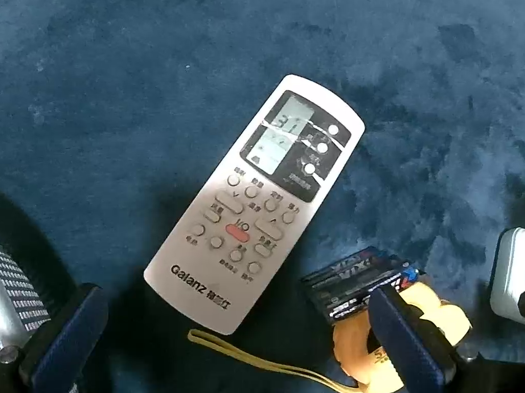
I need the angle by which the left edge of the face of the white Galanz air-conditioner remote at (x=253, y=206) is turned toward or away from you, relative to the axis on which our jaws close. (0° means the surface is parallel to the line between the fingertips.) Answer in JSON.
{"direction": "toward", "degrees": 3}
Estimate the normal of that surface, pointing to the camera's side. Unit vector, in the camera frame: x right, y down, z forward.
x=0.13, y=-0.16, z=-0.98
